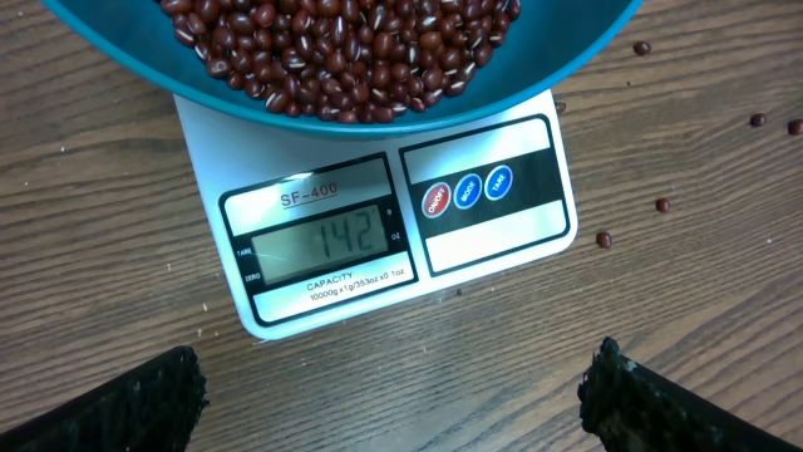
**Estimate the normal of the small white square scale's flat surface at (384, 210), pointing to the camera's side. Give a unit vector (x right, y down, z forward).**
[0.17, 0.07, -0.98]

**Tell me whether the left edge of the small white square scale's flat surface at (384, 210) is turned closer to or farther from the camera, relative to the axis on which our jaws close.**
Closer

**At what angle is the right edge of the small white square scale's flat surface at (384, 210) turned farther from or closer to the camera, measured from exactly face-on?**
7° farther

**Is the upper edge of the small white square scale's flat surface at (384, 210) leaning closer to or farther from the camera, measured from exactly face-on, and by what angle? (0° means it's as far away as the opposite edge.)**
2° closer

